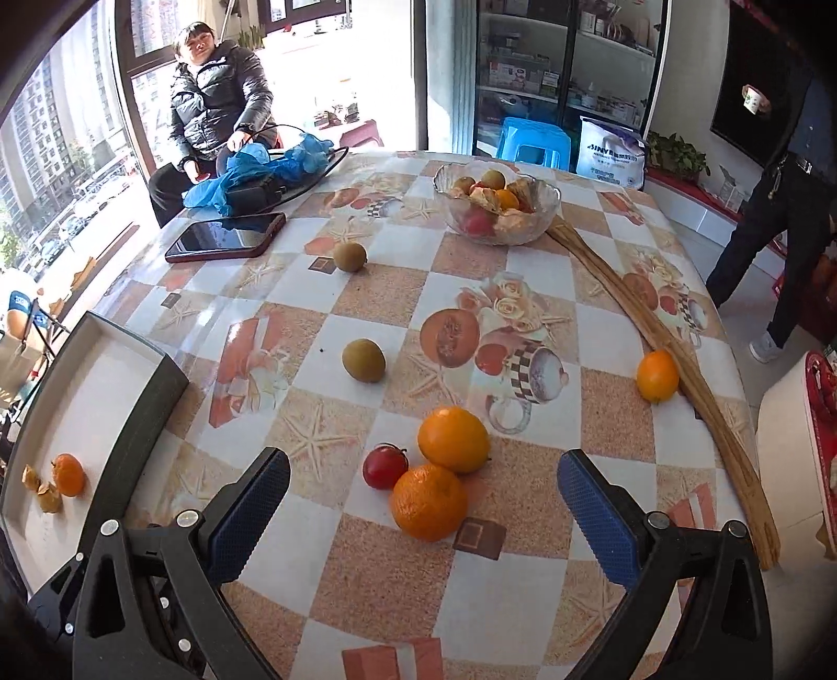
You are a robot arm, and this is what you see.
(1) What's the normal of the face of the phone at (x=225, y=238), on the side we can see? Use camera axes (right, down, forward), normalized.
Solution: x=0.00, y=-0.61, z=-0.79
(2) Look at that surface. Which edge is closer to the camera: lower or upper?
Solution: The lower edge
